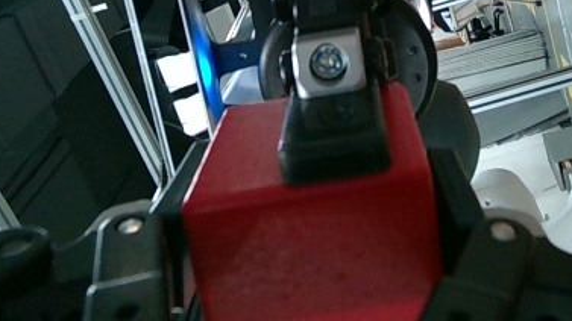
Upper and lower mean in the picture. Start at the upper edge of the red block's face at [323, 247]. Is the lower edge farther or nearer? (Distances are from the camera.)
Farther.

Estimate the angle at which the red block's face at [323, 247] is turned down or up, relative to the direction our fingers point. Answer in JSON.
{"direction": "down", "degrees": 2}

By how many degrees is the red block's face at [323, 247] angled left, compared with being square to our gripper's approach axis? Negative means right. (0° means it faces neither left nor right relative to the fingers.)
-3

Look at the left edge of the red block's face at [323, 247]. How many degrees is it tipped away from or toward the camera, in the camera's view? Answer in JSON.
{"direction": "none", "degrees": 0}

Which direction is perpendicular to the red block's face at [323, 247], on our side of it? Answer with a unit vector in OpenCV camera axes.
x=-0.07, y=0.47, z=-0.88

